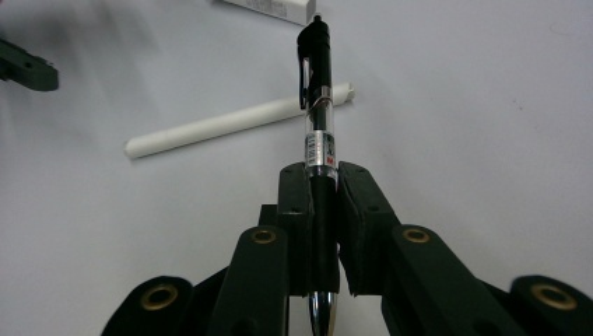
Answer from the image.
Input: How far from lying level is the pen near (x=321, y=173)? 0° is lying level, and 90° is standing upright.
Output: 3 degrees.
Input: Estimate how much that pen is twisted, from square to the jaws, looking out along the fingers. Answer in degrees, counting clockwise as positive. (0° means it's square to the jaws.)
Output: 0
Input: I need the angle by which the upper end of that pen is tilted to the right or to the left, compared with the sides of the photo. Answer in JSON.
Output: {"direction": "left", "degrees": 2}
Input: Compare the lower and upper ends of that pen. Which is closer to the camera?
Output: The lower end.
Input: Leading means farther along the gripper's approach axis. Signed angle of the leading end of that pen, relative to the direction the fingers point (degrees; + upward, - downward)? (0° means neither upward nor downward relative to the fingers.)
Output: 49
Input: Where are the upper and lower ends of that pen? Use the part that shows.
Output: (x=315, y=16) and (x=327, y=335)
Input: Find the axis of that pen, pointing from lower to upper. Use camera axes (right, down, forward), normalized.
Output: [0.00, -0.92, 0.39]
